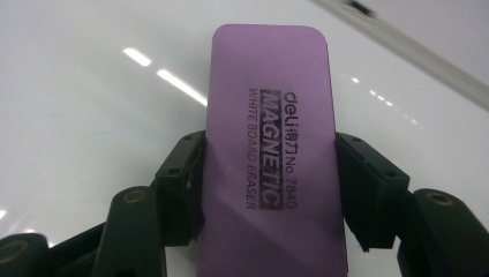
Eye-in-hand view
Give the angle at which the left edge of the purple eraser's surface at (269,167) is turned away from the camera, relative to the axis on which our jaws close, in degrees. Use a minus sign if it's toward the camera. 1
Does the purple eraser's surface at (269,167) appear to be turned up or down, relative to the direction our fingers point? Up.
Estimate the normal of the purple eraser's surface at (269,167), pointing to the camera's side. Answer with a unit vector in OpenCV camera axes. (-0.01, -0.24, -0.97)
